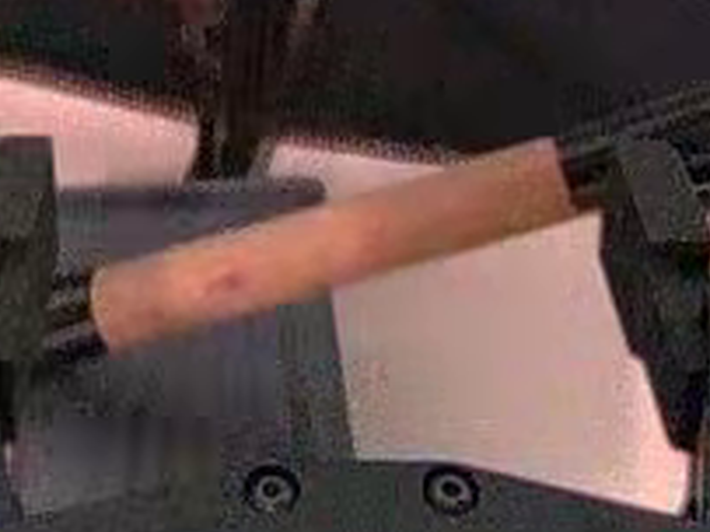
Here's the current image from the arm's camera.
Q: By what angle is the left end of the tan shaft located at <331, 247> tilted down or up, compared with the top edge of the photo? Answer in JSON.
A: {"direction": "down", "degrees": 16}
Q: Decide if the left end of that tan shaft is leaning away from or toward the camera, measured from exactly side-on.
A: away
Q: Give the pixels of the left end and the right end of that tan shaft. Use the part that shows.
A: <92, 315> and <566, 179>
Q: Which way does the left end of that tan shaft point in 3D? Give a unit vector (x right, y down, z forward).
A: (-0.94, 0.26, 0.21)
